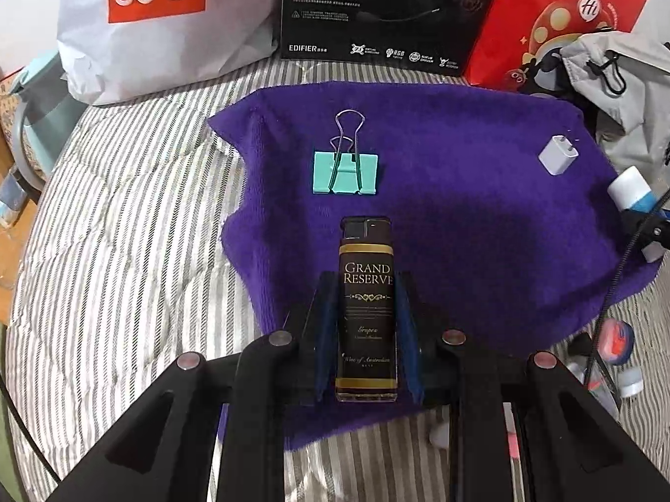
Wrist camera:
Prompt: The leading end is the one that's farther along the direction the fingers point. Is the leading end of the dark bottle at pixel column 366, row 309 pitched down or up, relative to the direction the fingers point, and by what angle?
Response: 43 degrees up

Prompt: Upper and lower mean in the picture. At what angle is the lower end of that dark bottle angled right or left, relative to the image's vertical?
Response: 1 degree left

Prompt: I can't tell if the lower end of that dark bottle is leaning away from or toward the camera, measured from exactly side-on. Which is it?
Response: Toward

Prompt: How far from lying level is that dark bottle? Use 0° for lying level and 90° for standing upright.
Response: 1 degree

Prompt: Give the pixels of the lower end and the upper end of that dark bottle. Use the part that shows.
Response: column 365, row 401 and column 368, row 217

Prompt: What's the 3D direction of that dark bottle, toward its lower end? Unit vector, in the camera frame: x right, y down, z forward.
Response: x=-0.06, y=0.92, z=-0.39

